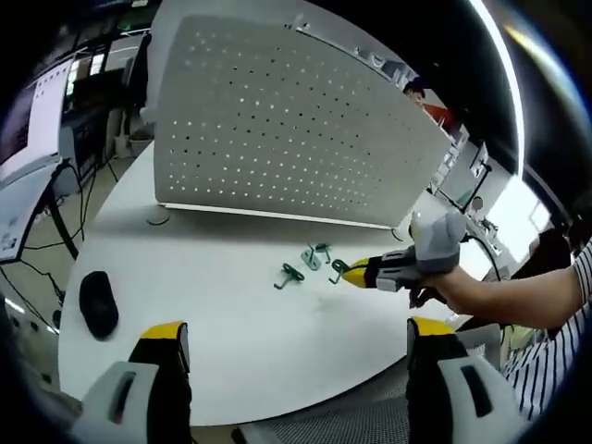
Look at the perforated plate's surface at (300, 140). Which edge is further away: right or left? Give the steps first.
Normal (right, down, forward): [0.27, 0.66, -0.70]
Result: Right
